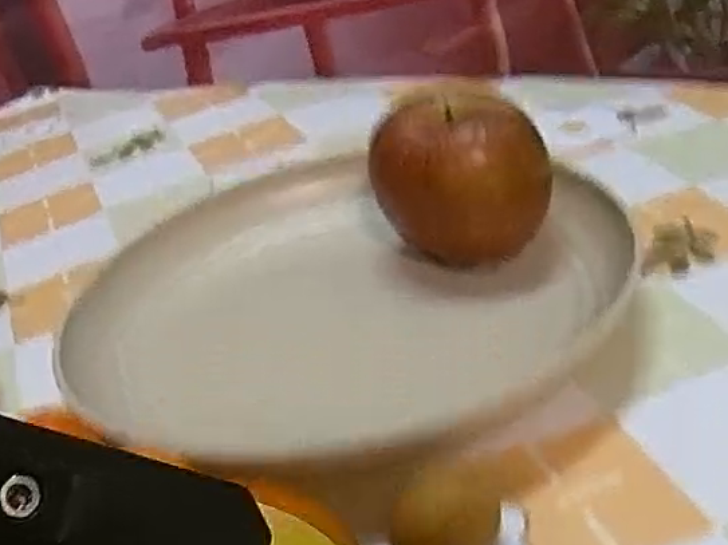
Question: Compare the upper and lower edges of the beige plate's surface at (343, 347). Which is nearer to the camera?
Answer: lower

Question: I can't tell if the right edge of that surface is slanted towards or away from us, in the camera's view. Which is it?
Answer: towards

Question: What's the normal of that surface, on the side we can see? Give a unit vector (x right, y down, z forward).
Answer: [-0.20, -0.85, -0.50]

